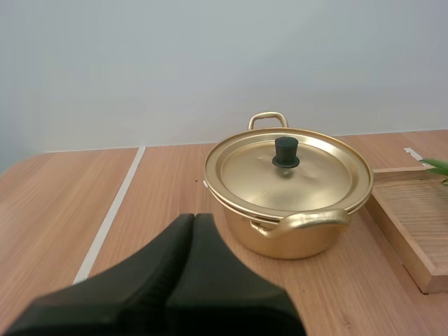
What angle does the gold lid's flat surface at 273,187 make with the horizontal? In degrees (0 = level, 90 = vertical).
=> 1°
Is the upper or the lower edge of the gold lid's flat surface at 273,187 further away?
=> upper
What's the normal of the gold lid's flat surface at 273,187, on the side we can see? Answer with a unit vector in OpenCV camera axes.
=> [-0.05, -0.83, -0.55]
